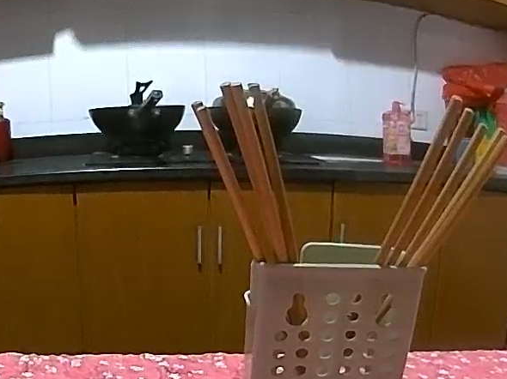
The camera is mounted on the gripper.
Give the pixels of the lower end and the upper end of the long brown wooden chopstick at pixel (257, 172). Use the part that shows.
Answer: (280, 263) and (229, 82)
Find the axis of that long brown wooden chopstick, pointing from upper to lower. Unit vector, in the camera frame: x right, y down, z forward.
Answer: x=0.23, y=0.85, z=0.47
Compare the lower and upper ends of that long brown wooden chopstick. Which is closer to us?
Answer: the upper end
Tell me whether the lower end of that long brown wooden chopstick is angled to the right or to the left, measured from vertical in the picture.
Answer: to the right
